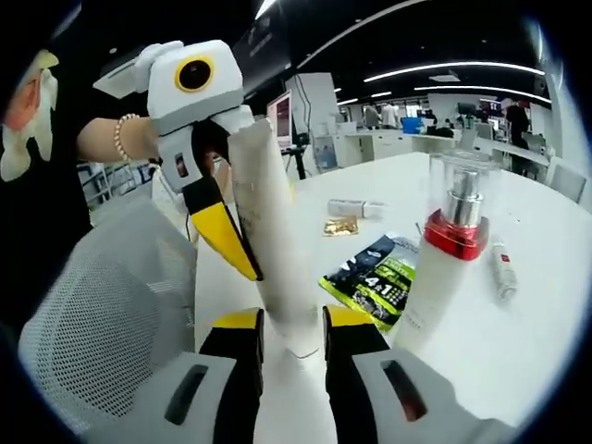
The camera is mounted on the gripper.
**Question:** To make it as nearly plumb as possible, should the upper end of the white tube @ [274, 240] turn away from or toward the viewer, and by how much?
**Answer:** turn it 4 degrees toward the viewer

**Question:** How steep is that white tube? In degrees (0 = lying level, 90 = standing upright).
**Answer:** 86 degrees

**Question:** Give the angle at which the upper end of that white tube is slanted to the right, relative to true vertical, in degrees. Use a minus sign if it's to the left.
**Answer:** 2

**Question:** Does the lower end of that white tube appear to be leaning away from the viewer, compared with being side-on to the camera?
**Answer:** yes

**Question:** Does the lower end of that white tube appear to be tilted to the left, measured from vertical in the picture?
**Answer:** no

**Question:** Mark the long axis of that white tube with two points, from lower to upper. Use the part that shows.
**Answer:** [307, 356] and [248, 123]

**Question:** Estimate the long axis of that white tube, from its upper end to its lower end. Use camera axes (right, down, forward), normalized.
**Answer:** [0.18, 0.91, 0.36]

